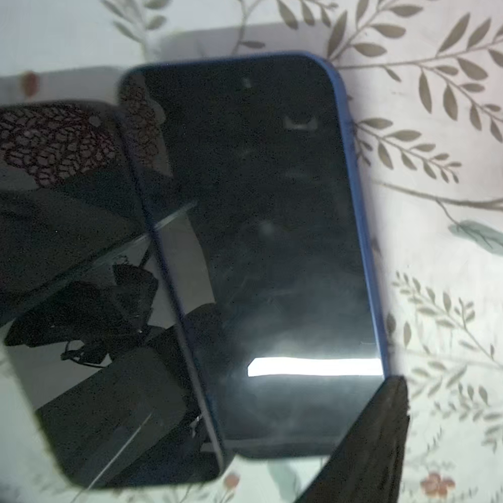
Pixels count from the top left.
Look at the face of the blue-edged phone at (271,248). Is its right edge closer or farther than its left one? Closer.
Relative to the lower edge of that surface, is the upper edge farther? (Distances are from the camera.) No.
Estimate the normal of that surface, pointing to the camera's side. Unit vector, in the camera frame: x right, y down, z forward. (-0.54, 0.35, -0.77)
